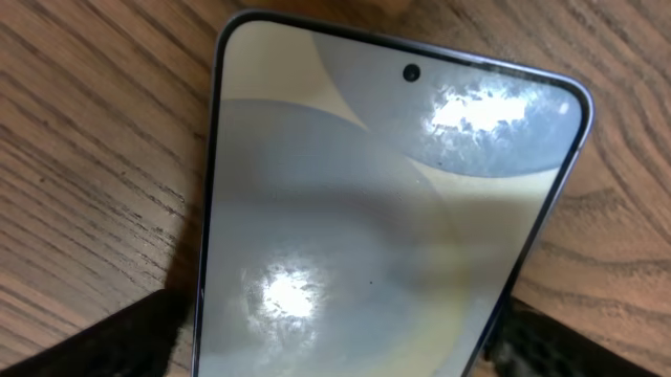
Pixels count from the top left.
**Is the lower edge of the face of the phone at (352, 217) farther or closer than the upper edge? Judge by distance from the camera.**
Farther

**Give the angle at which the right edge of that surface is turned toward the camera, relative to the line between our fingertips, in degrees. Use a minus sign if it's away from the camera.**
1

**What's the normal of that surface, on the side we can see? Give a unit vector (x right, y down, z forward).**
(-0.03, 0.33, -0.94)

